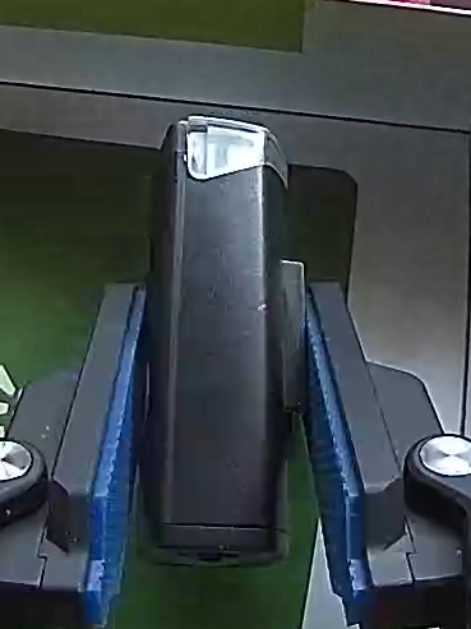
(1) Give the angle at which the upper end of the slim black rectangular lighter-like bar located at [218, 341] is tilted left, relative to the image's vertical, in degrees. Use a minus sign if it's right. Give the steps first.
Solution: Ends: upper [221, 116]; lower [214, 564]
Result: -1
